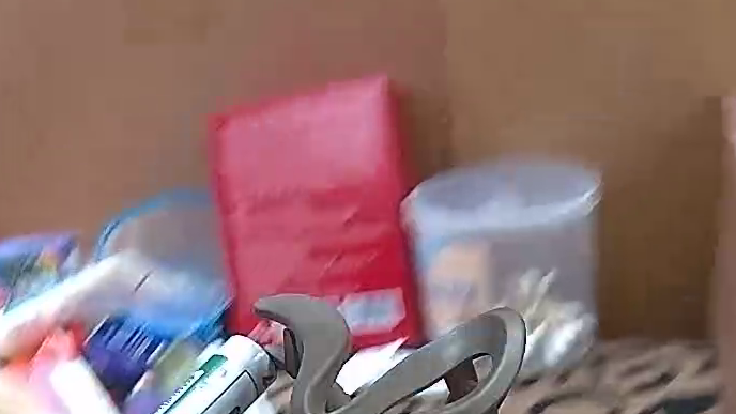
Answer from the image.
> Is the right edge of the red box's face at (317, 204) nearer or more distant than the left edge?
Nearer.
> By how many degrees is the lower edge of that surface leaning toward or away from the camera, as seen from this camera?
0°.
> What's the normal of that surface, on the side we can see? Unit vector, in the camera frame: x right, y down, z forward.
(-0.28, 0.00, -0.96)
